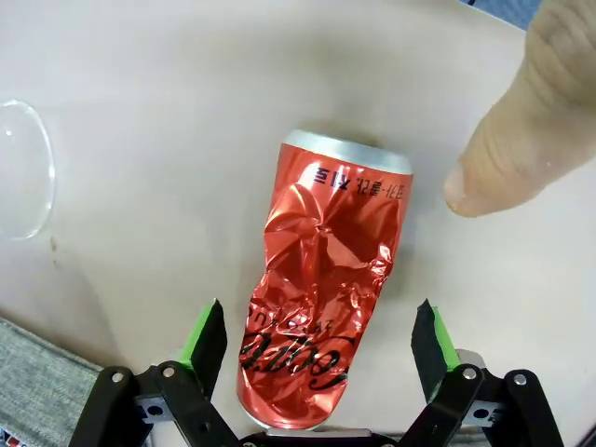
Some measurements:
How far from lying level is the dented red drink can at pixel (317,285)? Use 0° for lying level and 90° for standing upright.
6 degrees
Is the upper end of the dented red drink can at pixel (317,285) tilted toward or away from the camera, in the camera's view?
toward
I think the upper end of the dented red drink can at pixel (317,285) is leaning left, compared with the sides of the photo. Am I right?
no
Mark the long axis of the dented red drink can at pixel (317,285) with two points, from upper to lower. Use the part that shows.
(355,142) and (275,428)
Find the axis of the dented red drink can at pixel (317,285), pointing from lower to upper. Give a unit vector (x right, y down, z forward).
x=0.24, y=-0.95, z=-0.18
